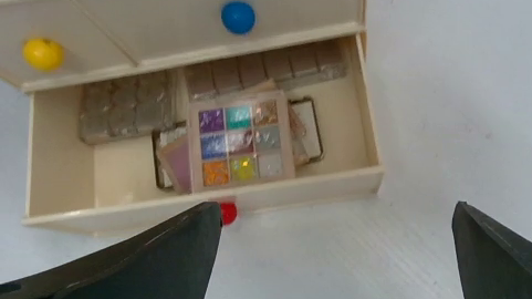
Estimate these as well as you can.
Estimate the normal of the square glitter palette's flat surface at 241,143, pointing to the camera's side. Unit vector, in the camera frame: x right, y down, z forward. [-0.09, -0.32, -0.95]
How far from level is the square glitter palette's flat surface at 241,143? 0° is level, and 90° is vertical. 7 degrees
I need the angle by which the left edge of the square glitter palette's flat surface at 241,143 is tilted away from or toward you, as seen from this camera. 8 degrees away
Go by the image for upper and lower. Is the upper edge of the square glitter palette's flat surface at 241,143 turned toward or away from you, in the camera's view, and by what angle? 19 degrees away
